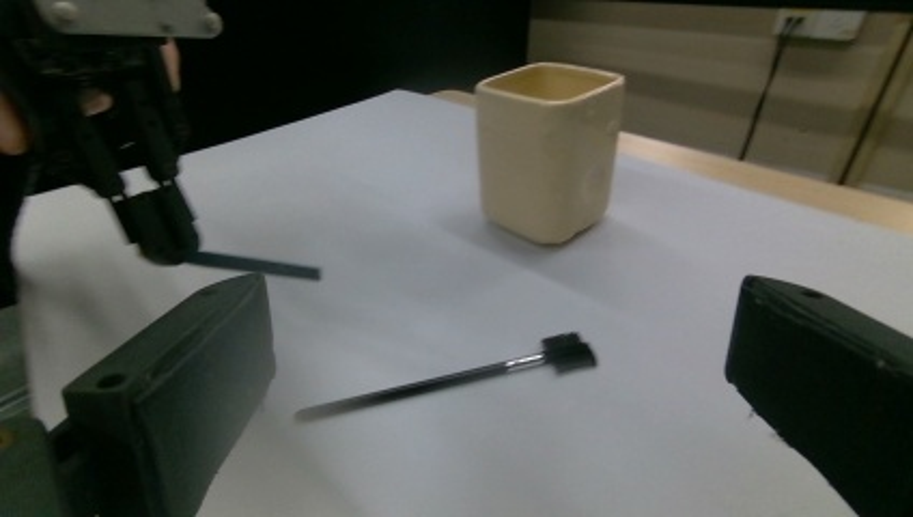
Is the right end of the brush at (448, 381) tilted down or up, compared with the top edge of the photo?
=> Up
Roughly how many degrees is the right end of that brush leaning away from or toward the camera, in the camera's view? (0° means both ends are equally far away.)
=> Away by 5°
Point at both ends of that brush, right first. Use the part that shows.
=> (592, 345) and (296, 418)
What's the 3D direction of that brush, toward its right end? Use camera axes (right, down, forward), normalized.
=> (0.97, -0.20, 0.15)
